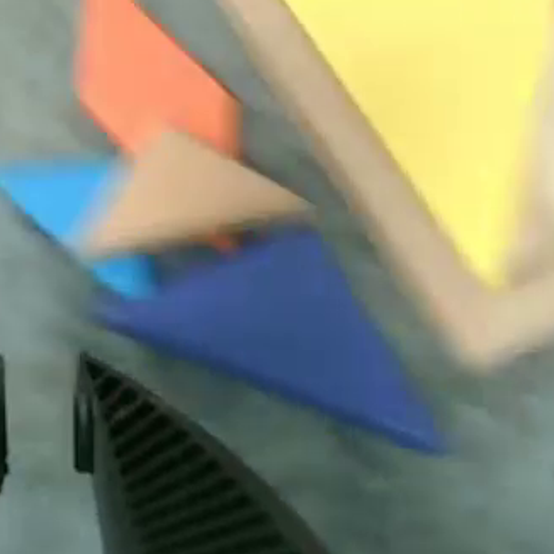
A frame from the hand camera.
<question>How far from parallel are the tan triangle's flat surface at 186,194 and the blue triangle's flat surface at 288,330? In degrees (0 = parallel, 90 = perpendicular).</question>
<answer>4 degrees</answer>
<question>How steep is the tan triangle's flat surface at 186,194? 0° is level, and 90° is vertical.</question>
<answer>1 degree</answer>
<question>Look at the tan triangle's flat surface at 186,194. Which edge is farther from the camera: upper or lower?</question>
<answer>The upper edge</answer>
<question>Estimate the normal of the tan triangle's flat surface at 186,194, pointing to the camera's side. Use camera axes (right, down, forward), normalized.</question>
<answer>[0.11, -0.22, -0.97]</answer>
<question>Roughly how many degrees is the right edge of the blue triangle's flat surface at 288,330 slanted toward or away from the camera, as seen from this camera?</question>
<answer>Away from the camera by 8 degrees</answer>
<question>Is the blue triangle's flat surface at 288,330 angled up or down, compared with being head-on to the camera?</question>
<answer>Up</answer>
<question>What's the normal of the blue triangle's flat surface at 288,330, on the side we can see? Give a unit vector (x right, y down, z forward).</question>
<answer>[0.12, -0.28, -0.95]</answer>
